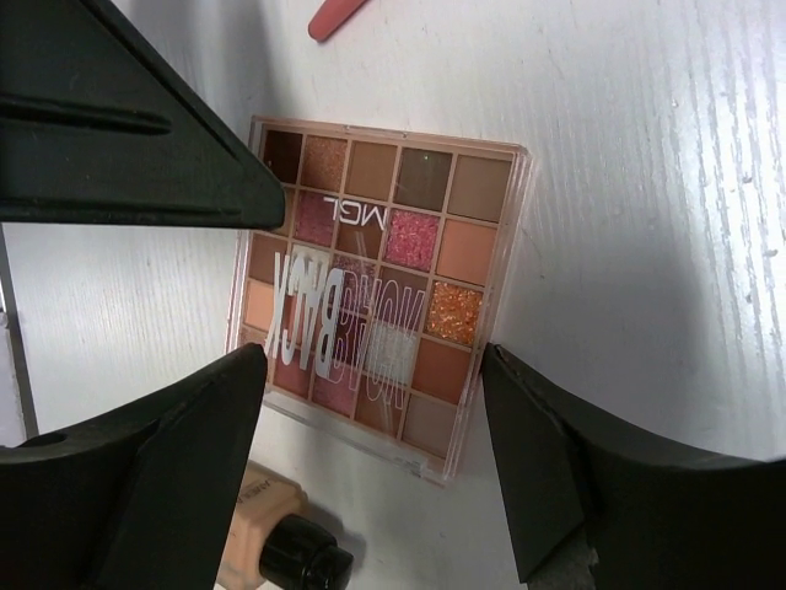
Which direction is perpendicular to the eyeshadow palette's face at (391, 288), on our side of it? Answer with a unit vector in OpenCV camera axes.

(-0.45, 0.10, -0.89)

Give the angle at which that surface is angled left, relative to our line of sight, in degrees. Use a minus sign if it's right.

27

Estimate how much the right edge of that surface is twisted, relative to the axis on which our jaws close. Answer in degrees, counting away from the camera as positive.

-26

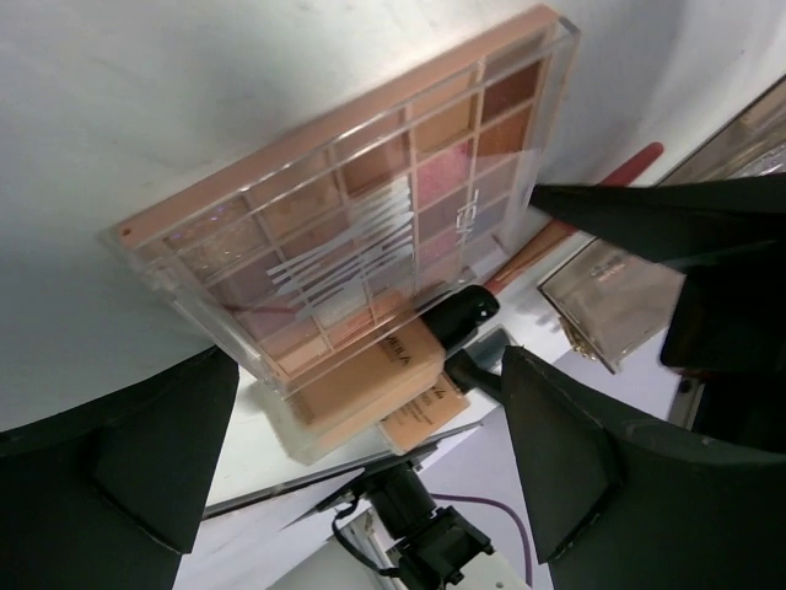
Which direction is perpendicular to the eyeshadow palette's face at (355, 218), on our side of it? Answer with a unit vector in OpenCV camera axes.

(0.56, 0.71, -0.44)

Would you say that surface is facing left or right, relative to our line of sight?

right

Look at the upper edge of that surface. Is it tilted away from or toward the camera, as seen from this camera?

toward the camera

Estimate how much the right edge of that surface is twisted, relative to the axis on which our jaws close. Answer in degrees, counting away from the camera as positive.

34

